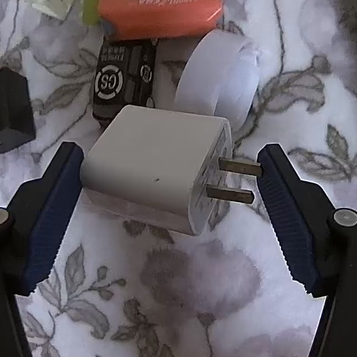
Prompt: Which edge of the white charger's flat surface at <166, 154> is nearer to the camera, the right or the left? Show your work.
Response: Normal (right, down, forward): x=-0.14, y=-0.64, z=-0.75
Result: Right

